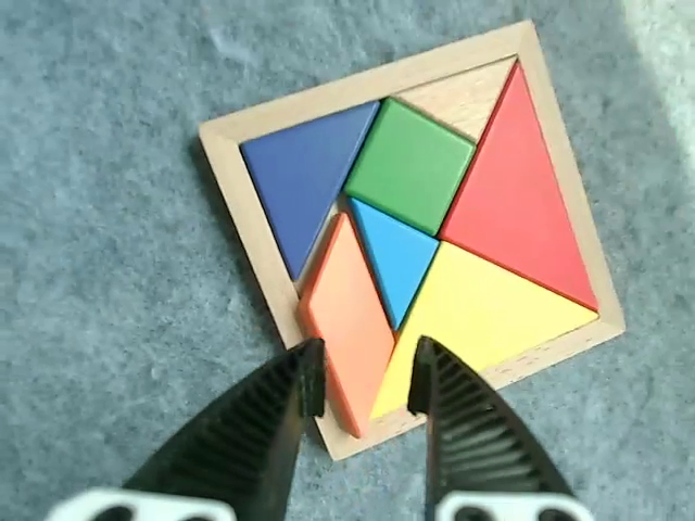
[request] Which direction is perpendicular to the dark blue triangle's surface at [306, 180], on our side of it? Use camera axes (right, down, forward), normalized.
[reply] x=0.19, y=0.03, z=-0.98
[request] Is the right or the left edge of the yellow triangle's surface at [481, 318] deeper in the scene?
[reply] The right edge.
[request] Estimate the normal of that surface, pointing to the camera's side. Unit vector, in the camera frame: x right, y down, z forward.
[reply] x=0.18, y=0.05, z=-0.98
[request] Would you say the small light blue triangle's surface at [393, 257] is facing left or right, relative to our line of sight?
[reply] Right.
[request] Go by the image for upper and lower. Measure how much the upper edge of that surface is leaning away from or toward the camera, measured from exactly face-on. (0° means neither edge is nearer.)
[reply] 2 degrees toward the camera.
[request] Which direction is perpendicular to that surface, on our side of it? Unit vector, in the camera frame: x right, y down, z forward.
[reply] x=0.17, y=0.04, z=-0.98
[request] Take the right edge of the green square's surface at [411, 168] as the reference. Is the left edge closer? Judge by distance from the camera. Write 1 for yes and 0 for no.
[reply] 1
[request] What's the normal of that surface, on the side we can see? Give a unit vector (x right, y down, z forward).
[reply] x=0.18, y=0.03, z=-0.98
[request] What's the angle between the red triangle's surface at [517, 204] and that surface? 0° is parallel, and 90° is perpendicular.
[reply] 1 degree.
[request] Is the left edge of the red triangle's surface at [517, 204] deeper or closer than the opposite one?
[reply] Closer.
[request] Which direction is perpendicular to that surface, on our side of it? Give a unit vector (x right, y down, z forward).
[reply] x=0.19, y=0.03, z=-0.98
